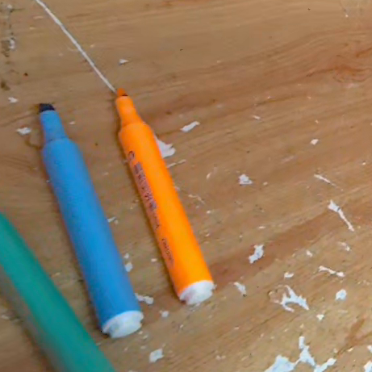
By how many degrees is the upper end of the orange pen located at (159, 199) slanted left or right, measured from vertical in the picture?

21 degrees left

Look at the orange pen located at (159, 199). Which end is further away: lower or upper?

upper

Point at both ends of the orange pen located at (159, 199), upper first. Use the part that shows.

(118, 89) and (198, 303)

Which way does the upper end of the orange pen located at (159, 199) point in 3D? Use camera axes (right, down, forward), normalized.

[-0.29, -0.82, 0.49]

